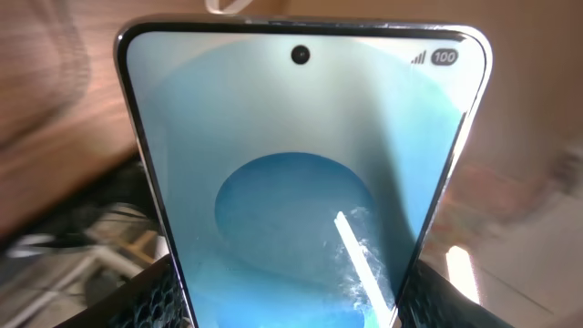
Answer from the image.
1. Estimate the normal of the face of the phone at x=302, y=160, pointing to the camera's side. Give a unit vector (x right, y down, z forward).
(-0.04, 0.49, -0.87)
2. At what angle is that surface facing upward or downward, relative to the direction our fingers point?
3° downward
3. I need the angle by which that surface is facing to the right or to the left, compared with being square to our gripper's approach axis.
2° to the left
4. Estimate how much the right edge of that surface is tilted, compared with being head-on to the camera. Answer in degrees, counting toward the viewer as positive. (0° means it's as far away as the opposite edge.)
0
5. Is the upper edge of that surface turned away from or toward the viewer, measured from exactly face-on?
toward the viewer
